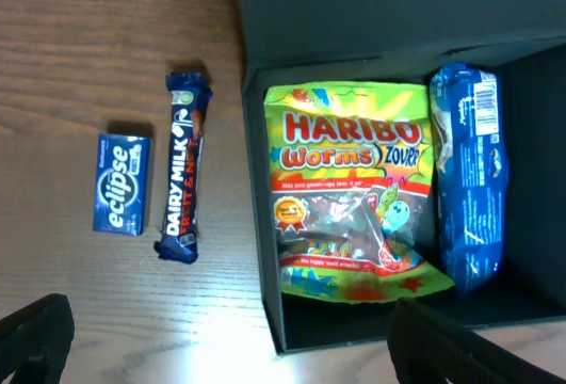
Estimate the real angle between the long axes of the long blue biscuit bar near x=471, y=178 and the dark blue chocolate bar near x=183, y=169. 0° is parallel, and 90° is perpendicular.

12 deg.

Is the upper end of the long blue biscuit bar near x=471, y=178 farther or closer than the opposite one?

Closer.

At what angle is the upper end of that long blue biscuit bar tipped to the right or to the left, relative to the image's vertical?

To the left by 3 deg.

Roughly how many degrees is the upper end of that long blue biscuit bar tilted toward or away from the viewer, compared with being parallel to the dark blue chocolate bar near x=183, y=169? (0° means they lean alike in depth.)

Toward the viewer by 7 deg.

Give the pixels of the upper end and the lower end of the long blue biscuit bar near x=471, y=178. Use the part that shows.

x=465, y=60 and x=476, y=295

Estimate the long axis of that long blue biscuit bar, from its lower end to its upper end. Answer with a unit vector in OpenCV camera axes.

x=-0.12, y=-0.98, z=-0.14

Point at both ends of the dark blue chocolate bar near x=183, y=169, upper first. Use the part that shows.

x=189, y=73 and x=178, y=262

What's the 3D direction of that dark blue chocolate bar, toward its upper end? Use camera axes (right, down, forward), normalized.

x=0.09, y=-0.99, z=-0.12

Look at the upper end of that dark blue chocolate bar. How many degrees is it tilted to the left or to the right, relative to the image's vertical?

To the right by 3 deg.

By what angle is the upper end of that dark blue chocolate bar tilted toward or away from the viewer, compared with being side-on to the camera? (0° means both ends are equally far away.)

Toward the viewer by 4 deg.

